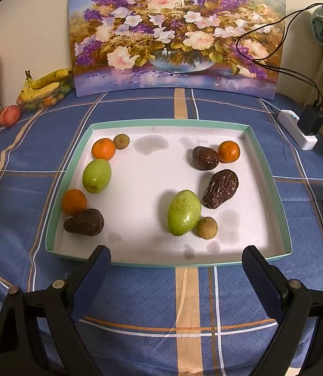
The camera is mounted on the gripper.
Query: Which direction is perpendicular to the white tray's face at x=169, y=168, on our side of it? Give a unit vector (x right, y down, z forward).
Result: [-0.04, -0.56, -0.83]
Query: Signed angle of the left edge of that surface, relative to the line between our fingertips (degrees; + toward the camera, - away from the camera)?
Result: 1
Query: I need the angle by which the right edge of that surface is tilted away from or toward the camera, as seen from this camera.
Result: 0 deg
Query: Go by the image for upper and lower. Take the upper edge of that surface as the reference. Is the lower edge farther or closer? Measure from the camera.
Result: Closer
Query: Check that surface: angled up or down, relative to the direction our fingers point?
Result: Up
